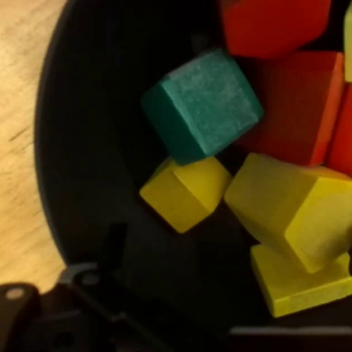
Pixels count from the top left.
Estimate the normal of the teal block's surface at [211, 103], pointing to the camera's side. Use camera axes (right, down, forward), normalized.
(0.40, -0.01, -0.92)
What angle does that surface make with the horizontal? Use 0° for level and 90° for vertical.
26 degrees
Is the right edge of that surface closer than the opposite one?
no
